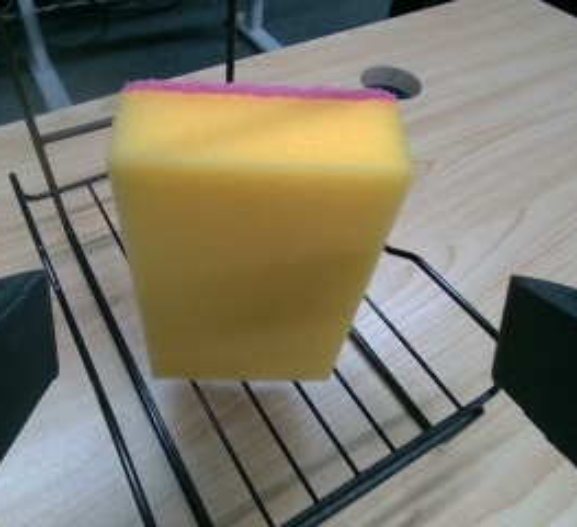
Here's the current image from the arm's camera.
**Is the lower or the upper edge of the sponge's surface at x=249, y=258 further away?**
Lower.

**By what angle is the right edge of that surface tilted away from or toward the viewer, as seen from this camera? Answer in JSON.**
{"direction": "away", "degrees": 1}

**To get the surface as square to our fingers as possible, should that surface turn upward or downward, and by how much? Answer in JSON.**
{"turn": "up", "degrees": 33}

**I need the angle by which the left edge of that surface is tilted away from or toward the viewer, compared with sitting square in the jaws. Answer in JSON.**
{"direction": "away", "degrees": 1}

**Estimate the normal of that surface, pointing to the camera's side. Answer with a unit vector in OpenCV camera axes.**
[0.06, 0.77, -0.63]

